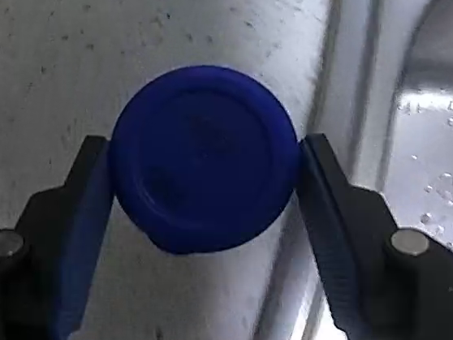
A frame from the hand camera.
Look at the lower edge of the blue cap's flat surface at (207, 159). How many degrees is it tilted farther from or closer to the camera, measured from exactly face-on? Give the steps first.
Normal (right, down, forward): x=-0.04, y=0.04, z=-1.00
Result: 1 degree farther.
